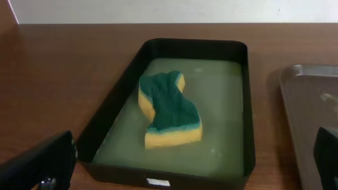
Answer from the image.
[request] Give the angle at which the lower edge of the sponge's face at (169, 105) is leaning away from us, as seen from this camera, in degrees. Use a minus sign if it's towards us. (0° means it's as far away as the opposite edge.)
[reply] -47
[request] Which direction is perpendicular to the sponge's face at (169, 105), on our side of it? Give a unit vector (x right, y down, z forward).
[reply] (-0.08, -0.76, -0.65)
